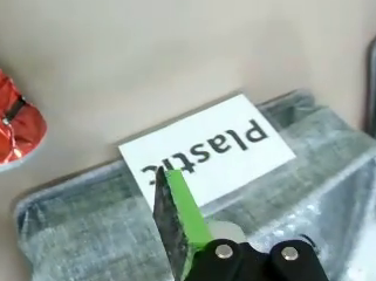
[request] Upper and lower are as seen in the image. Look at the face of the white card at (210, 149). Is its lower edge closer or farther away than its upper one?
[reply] Closer
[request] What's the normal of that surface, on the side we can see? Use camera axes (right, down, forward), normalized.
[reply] x=0.00, y=-0.65, z=-0.76
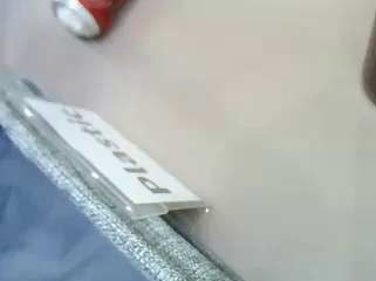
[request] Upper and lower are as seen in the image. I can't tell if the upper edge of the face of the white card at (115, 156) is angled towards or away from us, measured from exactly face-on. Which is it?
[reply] Away
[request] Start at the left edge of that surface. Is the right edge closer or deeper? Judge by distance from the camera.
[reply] Deeper
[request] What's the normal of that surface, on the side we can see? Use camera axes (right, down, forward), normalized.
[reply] x=0.53, y=-0.83, z=-0.15
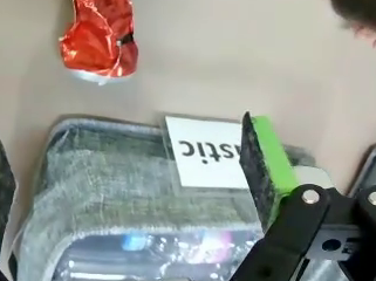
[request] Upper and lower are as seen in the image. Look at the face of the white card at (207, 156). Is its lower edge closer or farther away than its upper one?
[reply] Closer
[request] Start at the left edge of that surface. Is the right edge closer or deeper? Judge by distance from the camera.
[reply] Deeper
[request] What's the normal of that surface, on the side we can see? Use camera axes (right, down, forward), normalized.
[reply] x=0.38, y=-0.66, z=-0.64
